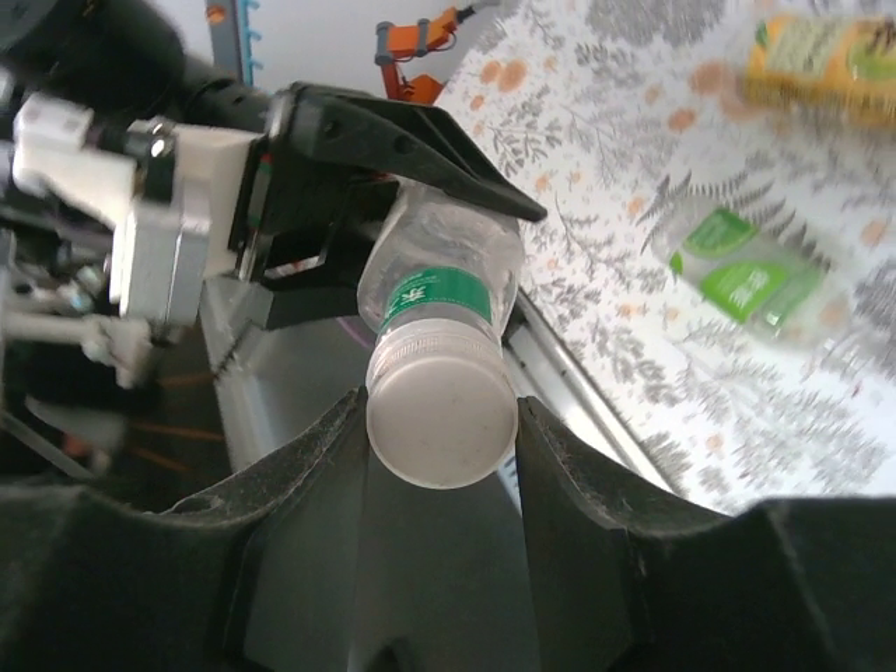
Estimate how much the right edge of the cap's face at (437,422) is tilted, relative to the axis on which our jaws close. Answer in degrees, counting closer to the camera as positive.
-1
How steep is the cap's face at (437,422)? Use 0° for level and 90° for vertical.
54°
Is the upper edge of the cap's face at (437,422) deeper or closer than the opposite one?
closer
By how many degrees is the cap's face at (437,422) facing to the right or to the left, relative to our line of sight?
1° to the left
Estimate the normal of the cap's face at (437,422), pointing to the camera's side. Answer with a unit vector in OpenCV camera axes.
(0.01, 0.31, -0.95)
